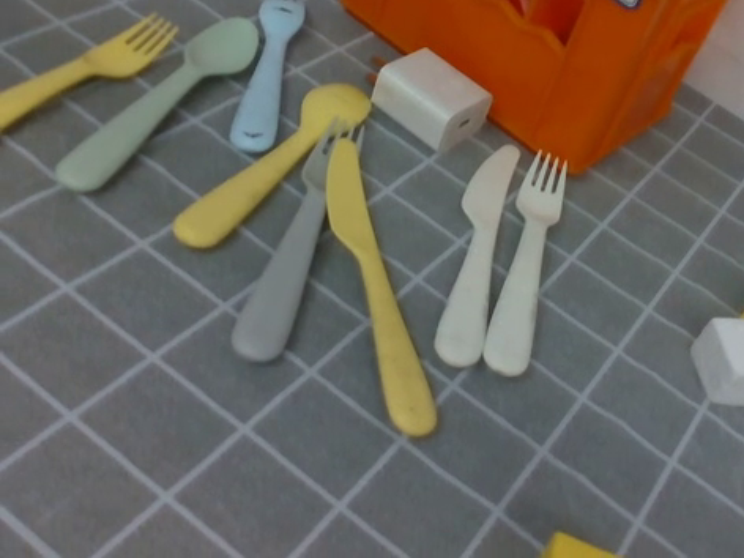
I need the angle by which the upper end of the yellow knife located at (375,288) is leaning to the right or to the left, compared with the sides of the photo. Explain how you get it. Ends: upper (329,142); lower (421,436)
Result: 17 deg left.
